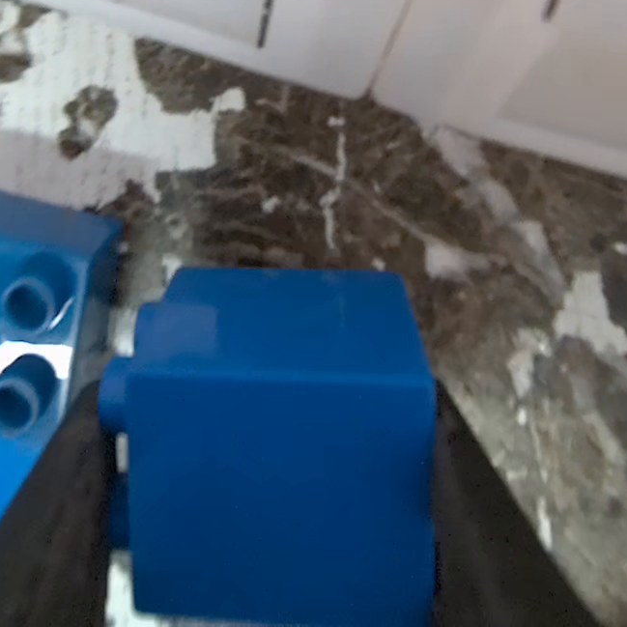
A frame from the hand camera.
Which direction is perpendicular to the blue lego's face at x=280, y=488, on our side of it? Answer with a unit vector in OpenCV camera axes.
x=0.00, y=0.40, z=-0.92
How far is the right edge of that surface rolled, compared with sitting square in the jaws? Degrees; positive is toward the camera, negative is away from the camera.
5
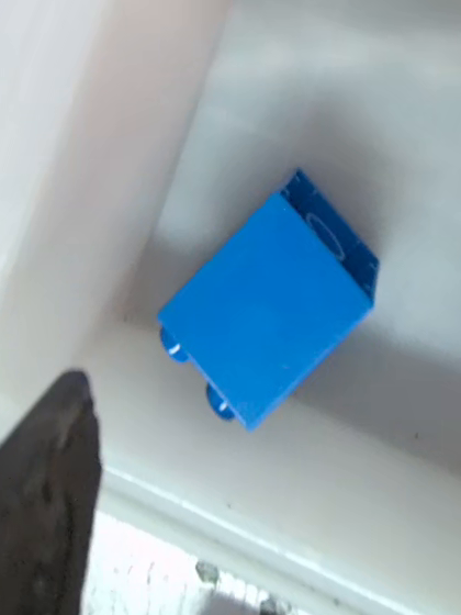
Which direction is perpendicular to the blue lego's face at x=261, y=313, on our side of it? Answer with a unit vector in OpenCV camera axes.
x=-0.25, y=0.29, z=-0.93
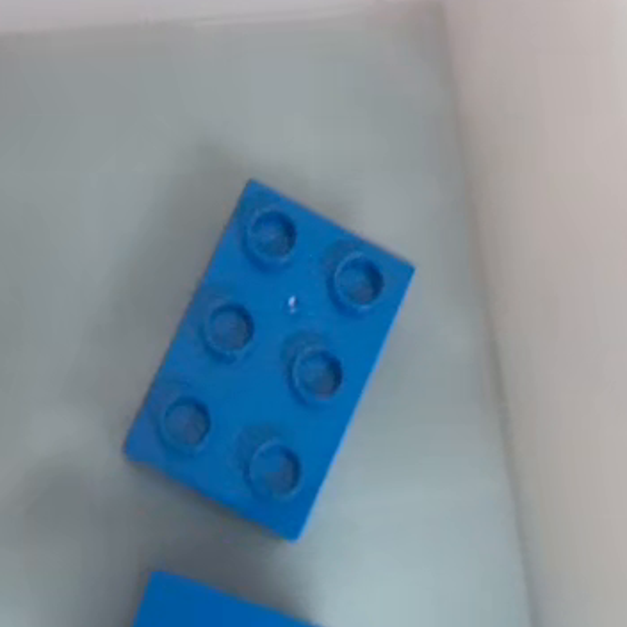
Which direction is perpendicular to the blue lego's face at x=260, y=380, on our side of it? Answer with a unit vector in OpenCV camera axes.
x=0.12, y=-0.19, z=-0.97
